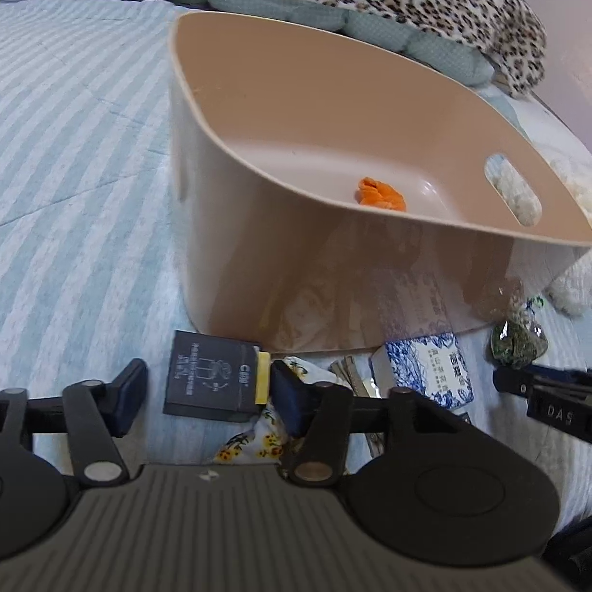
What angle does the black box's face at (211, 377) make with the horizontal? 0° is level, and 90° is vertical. 2 degrees
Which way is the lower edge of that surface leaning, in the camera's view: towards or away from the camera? towards
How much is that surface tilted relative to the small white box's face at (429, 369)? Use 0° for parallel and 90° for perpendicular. 2 degrees
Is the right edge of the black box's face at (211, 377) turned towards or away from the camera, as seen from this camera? away
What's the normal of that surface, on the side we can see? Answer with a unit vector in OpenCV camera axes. x=0.40, y=-0.49, z=-0.78
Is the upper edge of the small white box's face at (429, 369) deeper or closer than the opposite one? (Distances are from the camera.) deeper
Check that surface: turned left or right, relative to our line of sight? right
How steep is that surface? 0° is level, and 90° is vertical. 2 degrees
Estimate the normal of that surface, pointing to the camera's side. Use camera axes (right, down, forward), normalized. x=0.36, y=-0.49, z=-0.80
